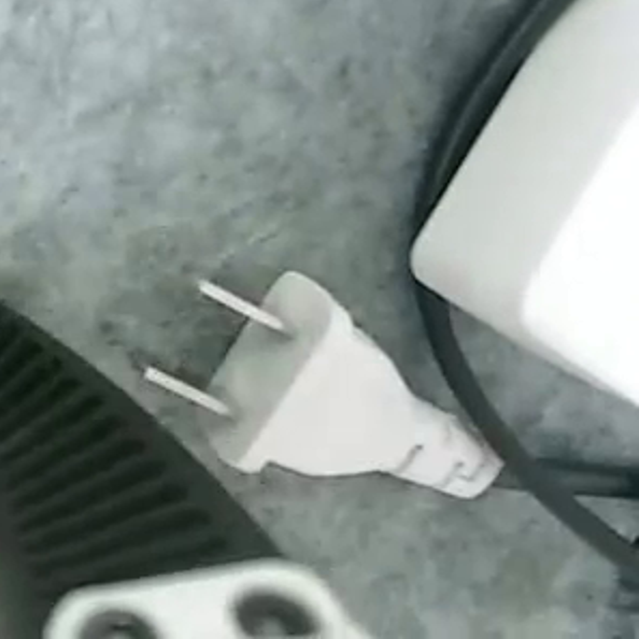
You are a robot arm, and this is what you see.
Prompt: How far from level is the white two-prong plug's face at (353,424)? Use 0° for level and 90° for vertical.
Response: 4 degrees

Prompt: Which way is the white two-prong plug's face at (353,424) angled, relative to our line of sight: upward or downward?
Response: down

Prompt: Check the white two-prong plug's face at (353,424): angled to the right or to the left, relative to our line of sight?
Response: right

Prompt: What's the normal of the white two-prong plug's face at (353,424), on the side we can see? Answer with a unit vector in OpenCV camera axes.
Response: [0.50, 0.49, -0.71]

